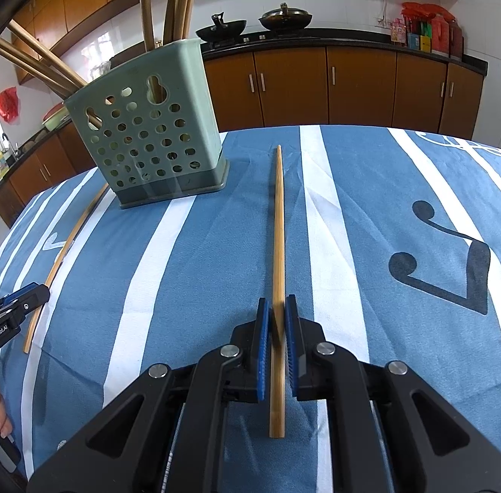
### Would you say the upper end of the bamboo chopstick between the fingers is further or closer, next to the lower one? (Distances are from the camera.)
further

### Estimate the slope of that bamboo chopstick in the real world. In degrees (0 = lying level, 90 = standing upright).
1 degree

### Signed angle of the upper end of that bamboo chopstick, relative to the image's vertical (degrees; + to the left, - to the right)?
-1

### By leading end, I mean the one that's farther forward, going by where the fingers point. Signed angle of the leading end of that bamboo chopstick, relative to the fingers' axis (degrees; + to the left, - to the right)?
-1

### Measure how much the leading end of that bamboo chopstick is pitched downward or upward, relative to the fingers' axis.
34 degrees up

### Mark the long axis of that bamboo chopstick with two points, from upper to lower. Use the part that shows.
[279, 145] and [276, 438]

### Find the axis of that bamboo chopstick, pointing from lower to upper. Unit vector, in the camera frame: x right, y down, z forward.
[0.08, -0.76, 0.65]

